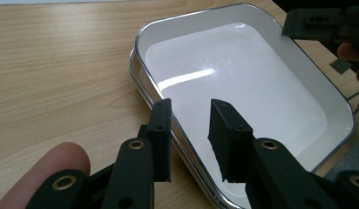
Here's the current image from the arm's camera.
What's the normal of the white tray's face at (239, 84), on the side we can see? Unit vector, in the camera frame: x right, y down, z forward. x=0.23, y=-0.41, z=-0.88
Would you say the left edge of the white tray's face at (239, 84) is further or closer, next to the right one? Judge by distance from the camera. Closer.
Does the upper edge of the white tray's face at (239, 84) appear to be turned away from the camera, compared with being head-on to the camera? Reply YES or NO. YES
